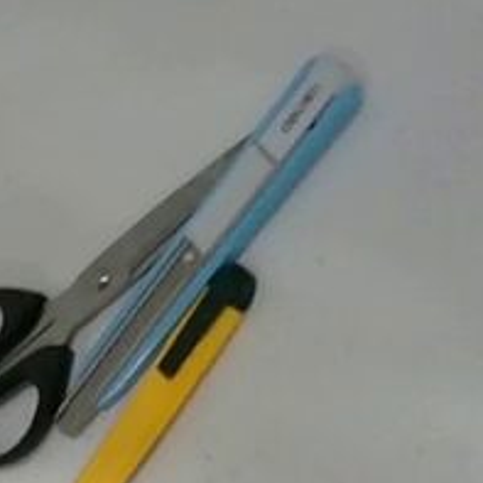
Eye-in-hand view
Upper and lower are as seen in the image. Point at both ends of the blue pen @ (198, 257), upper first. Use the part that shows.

(348, 65) and (63, 430)

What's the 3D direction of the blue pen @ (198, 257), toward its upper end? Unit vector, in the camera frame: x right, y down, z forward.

(0.60, -0.75, -0.28)

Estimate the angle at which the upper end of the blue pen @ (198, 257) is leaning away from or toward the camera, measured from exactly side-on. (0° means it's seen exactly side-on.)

toward by 19°

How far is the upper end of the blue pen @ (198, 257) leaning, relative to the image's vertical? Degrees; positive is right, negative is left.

38

